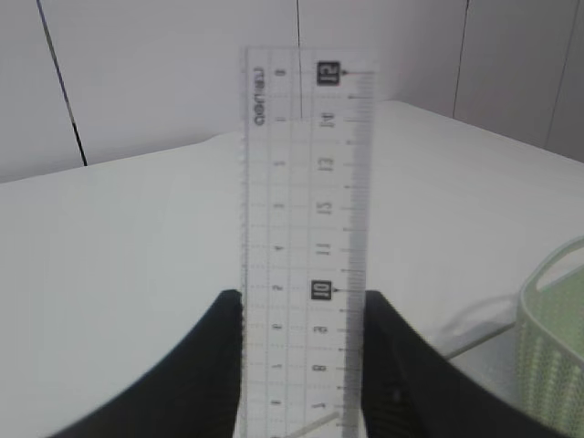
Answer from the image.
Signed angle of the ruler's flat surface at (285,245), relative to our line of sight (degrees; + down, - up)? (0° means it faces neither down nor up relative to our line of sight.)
17
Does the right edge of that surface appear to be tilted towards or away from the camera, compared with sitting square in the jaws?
towards the camera
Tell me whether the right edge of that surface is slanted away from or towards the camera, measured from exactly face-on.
towards the camera
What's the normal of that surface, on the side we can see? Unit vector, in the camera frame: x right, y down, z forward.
[-0.15, 0.23, -0.96]
